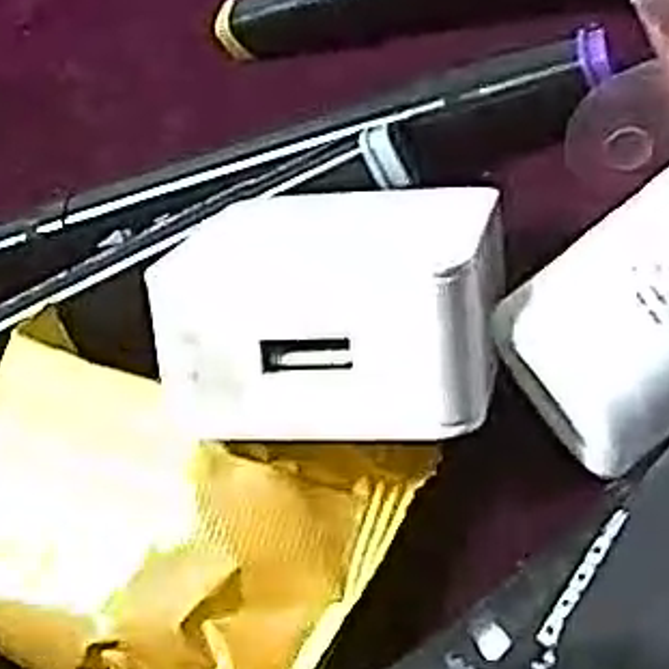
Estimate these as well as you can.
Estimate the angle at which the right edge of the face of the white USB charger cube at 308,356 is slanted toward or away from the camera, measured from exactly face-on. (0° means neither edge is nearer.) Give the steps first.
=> Normal (right, down, forward): x=-0.29, y=0.14, z=-0.95
Result: 18° toward the camera
